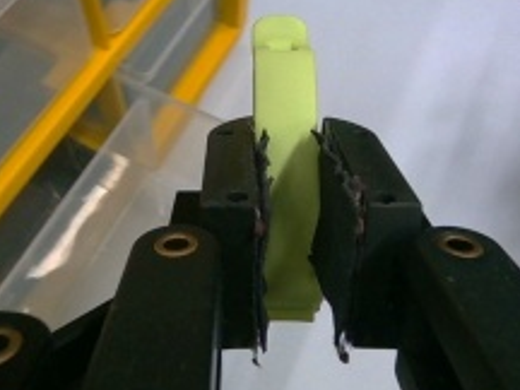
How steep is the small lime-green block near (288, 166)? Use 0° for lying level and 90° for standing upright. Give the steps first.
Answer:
Ends: lower (294, 321); upper (283, 14)
Axis, upper to lower (right, down, forward): x=0.03, y=1.00, z=-0.06
Up: x=0.08, y=-0.41, z=-0.91
Result: 21 deg.
